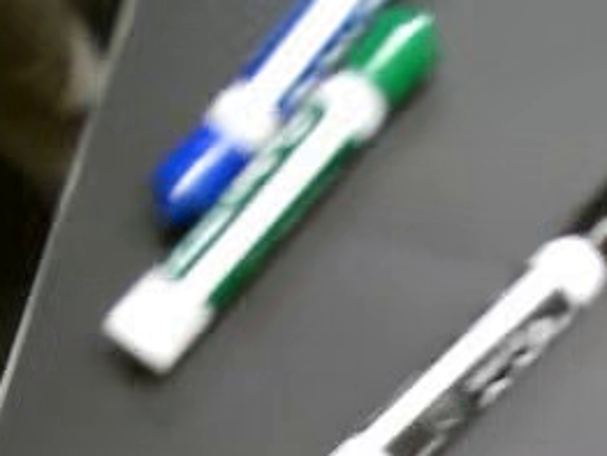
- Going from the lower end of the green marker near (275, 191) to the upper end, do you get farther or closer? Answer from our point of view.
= farther
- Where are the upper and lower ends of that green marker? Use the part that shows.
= (430, 16) and (131, 355)
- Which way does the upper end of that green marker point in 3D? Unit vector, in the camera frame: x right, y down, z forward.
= x=0.66, y=-0.71, z=0.25
